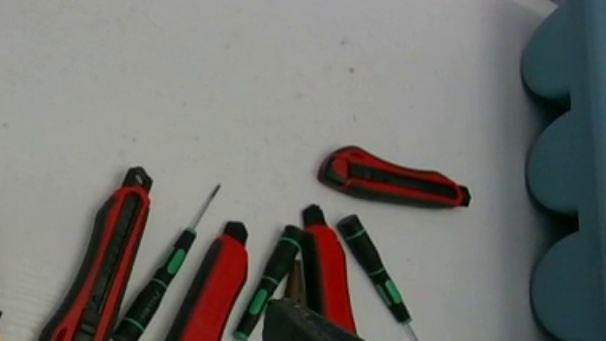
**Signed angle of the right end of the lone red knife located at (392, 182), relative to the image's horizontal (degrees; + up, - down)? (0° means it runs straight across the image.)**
-13

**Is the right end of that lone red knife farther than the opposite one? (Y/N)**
Y

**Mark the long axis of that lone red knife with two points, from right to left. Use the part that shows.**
(470, 201) and (320, 165)

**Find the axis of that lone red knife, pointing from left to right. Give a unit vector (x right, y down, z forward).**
(0.78, 0.20, 0.59)

